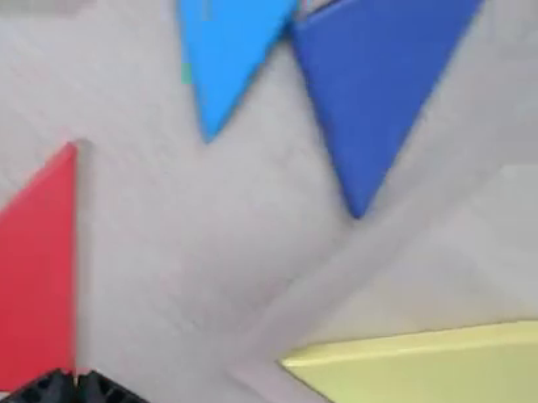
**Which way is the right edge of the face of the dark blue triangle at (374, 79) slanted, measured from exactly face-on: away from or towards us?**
away from us

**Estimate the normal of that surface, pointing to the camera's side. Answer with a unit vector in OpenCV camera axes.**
[0.21, 0.20, -0.96]

